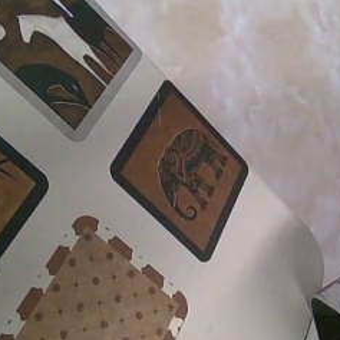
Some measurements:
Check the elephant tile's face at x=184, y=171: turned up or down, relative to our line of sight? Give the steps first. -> Normal (right, down, forward): x=0.62, y=-0.30, z=-0.72
Result: up
